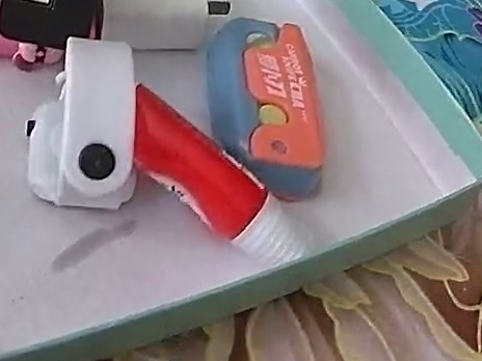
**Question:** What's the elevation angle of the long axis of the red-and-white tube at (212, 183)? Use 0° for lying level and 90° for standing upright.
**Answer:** 17 deg

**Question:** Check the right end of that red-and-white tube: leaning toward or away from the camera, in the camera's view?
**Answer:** away

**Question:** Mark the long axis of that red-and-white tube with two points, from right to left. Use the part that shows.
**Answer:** (299, 264) and (121, 105)

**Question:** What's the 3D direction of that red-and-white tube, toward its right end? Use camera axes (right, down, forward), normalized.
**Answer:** [0.74, 0.64, 0.21]

